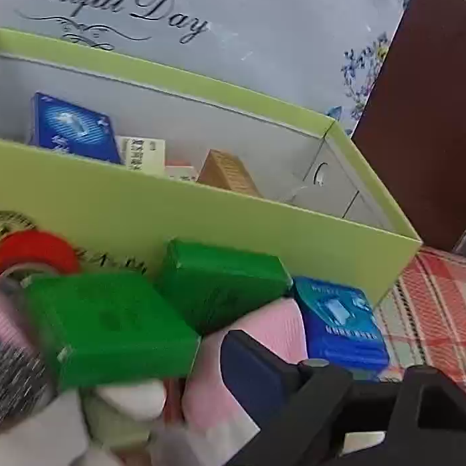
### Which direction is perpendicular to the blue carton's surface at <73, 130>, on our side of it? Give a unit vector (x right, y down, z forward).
(0.54, -0.70, -0.46)

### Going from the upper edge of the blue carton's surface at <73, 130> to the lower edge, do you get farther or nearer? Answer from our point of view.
nearer

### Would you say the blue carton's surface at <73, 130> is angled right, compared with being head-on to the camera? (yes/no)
yes

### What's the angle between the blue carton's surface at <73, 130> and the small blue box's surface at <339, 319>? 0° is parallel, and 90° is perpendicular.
10°

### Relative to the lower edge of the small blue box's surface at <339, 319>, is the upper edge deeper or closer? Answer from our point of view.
deeper

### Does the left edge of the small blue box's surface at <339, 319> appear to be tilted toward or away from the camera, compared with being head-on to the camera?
toward

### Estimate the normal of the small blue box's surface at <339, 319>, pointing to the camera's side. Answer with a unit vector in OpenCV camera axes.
(0.40, -0.74, -0.54)

